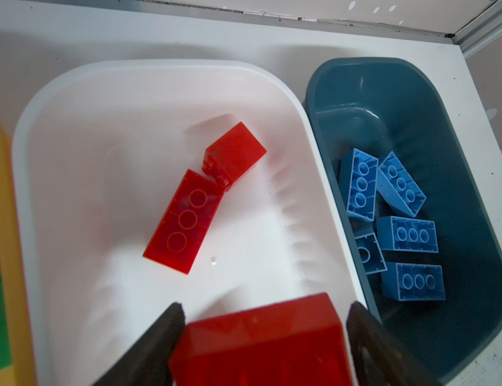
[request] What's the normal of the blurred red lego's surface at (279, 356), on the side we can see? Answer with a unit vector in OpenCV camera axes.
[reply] (0.01, 0.10, -0.99)
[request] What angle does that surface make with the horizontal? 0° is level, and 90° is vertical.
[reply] 24 degrees.
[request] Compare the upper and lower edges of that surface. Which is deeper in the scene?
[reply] The lower edge.
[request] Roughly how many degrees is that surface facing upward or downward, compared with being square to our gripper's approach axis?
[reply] 22 degrees upward.
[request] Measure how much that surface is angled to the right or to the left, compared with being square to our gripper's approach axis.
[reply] 4 degrees to the right.
